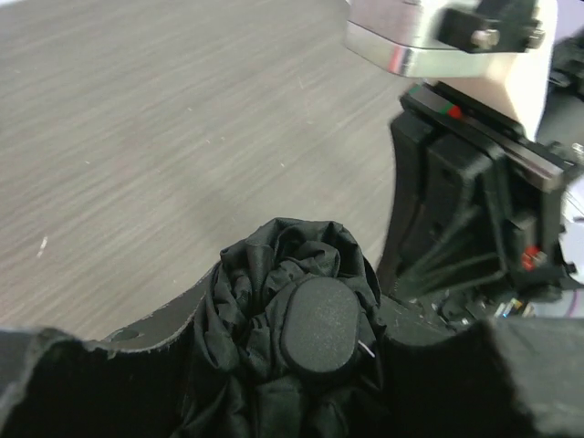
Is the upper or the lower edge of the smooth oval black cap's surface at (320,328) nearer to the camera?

The lower edge.

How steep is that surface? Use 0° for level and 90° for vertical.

21°.

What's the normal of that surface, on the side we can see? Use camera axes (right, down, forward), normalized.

[0.00, -0.58, -0.82]

